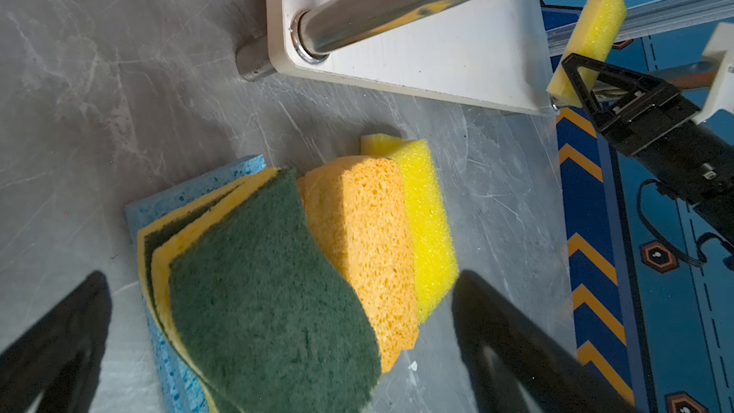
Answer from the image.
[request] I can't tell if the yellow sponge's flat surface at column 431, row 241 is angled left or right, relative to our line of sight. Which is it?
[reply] right
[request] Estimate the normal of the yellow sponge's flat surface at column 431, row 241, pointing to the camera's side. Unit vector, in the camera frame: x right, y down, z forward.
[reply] (0.79, 0.05, -0.61)
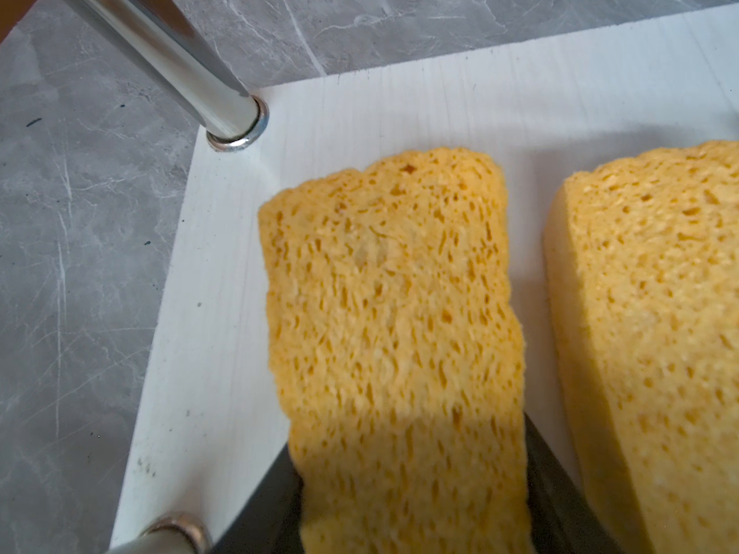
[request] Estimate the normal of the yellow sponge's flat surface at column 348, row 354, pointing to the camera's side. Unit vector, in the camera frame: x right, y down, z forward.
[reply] (-0.18, -0.08, -0.98)
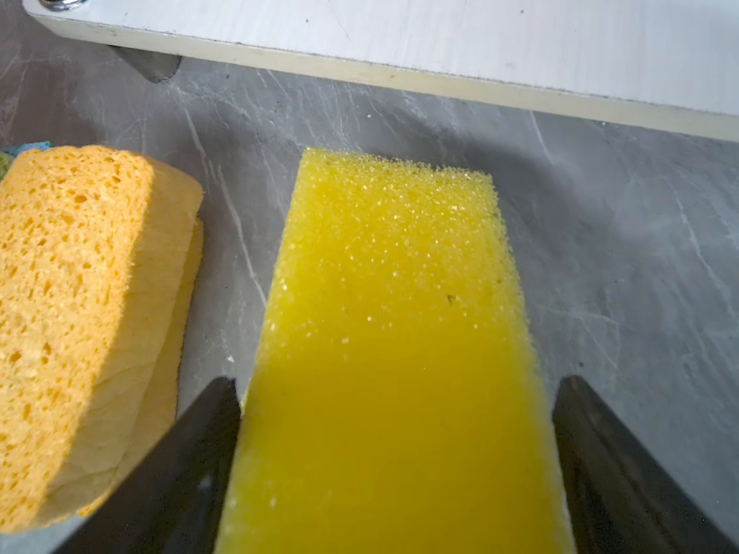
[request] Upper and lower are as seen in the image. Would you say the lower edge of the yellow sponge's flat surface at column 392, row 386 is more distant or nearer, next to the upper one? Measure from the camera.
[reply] nearer
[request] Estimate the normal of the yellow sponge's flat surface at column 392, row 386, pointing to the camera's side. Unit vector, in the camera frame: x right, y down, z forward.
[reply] (0.08, -0.58, -0.81)
